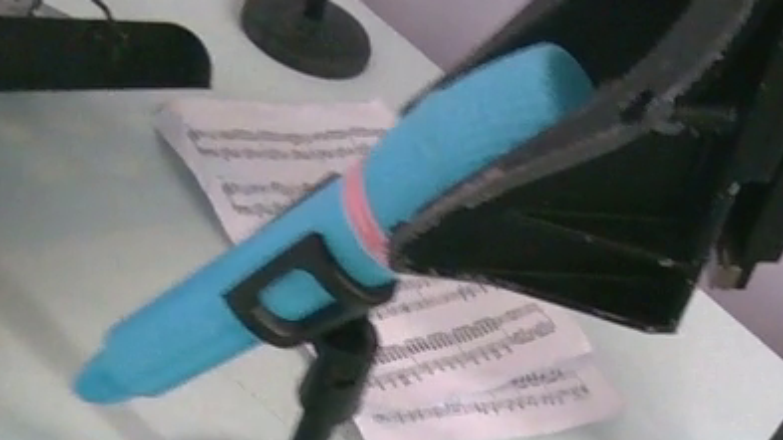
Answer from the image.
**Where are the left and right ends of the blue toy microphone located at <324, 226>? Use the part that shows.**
<80, 397> and <575, 54>

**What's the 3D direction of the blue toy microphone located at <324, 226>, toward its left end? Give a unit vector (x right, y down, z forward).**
[-0.74, 0.47, 0.49]

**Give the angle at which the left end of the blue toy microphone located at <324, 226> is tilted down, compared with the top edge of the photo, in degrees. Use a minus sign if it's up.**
35

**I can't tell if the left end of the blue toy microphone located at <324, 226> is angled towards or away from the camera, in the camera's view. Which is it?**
Away.

